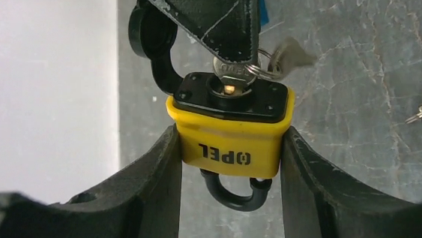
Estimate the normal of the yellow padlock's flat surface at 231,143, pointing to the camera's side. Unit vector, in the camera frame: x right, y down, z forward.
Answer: x=-0.28, y=0.69, z=-0.67
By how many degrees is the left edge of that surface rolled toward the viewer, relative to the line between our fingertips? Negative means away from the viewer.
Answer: -13
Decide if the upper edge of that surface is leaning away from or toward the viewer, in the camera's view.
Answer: toward
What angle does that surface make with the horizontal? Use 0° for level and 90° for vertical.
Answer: 47 degrees
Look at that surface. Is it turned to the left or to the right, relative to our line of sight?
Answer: left
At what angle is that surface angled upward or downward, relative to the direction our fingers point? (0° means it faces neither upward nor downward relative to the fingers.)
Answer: up by 10 degrees
